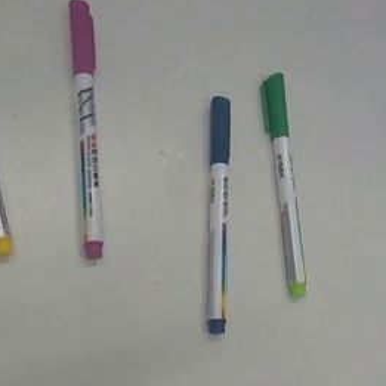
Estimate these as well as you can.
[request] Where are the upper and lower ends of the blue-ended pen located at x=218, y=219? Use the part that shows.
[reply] x=220, y=96 and x=216, y=333
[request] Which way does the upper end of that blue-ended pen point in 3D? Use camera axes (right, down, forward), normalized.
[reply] [0.01, -0.93, 0.38]
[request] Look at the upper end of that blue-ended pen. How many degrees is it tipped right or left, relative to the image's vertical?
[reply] Right by 1 degree
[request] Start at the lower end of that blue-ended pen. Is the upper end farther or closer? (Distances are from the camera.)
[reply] Farther
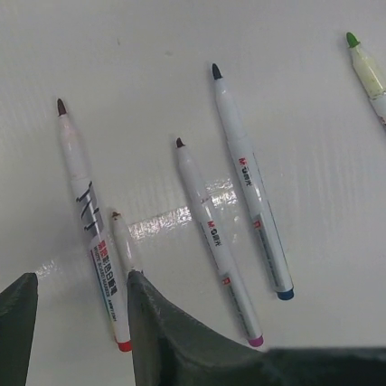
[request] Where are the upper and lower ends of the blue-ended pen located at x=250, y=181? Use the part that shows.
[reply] x=213, y=63 and x=287, y=300
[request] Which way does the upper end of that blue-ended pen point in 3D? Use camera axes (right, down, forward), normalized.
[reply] [-0.33, -0.89, -0.31]
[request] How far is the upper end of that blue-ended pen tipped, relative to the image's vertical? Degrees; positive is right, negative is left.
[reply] -17
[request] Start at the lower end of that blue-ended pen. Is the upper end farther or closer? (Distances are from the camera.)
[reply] Closer
